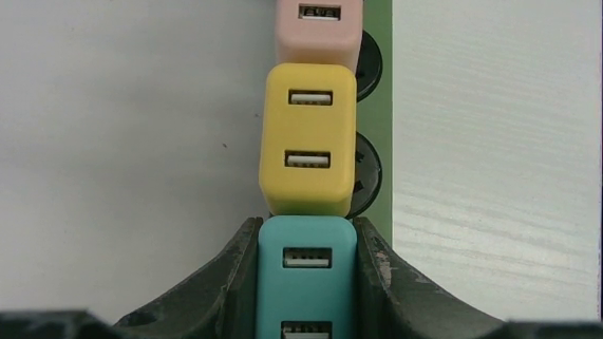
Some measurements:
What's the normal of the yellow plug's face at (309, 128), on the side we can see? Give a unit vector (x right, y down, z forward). x=-0.04, y=-0.26, z=-0.96
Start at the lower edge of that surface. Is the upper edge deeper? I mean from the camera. yes
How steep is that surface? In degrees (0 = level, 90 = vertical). 3 deg
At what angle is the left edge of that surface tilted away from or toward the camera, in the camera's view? 1 deg away
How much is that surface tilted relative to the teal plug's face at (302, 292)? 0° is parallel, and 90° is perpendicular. 3 deg
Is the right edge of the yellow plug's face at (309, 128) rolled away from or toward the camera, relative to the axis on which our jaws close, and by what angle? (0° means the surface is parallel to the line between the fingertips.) 1 deg toward
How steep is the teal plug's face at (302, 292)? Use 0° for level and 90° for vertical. 1 deg
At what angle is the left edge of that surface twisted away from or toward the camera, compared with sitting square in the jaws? 2 deg toward
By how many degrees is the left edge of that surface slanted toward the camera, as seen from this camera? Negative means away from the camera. 0
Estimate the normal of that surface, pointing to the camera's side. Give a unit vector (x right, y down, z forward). x=0.01, y=-0.29, z=-0.96
